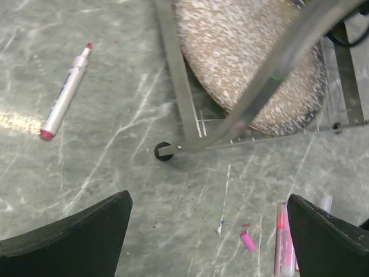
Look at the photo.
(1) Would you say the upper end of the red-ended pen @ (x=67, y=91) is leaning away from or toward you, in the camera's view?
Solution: Away
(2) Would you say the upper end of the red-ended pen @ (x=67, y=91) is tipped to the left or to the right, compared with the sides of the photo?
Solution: Right
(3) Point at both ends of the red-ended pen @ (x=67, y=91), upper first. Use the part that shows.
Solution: (x=90, y=43) and (x=45, y=140)
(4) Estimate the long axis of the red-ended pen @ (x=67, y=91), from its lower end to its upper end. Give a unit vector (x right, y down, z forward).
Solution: [0.30, -0.91, 0.29]
